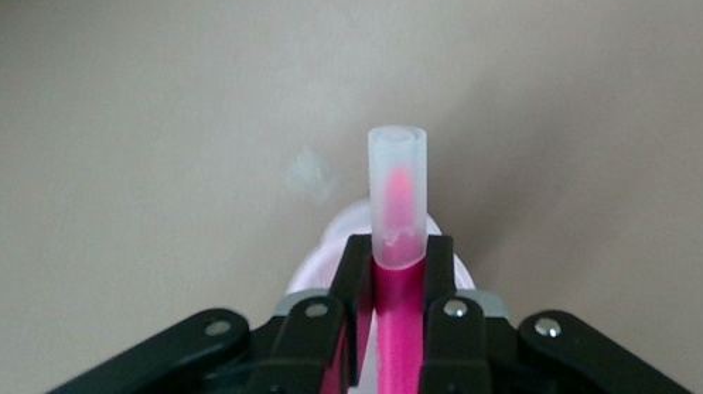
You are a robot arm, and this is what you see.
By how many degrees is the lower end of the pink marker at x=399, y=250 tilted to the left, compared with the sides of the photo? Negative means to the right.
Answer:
1
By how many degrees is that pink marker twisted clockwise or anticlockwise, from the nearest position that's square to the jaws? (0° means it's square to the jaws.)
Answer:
2° clockwise
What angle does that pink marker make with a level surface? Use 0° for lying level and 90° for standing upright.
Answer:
7°
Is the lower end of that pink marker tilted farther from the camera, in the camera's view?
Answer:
yep
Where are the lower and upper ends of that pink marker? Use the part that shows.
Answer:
x=397, y=393 and x=400, y=126
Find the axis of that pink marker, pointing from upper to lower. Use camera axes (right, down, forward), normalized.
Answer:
[0.01, 0.96, 0.29]
